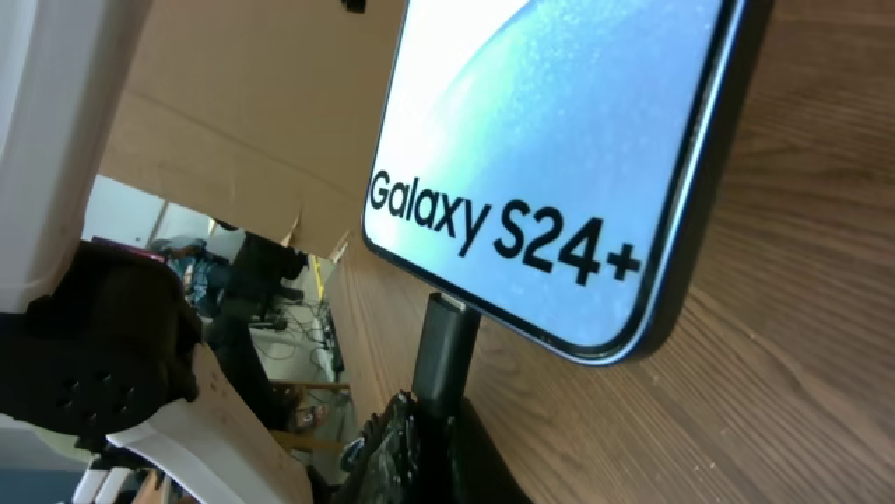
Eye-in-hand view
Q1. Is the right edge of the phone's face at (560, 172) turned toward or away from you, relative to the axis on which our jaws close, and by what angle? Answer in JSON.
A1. {"direction": "toward", "degrees": 50}

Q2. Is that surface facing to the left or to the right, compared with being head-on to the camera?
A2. left

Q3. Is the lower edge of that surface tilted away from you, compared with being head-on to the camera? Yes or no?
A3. no

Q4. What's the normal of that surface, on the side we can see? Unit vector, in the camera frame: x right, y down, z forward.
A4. [-0.76, -0.14, -0.64]

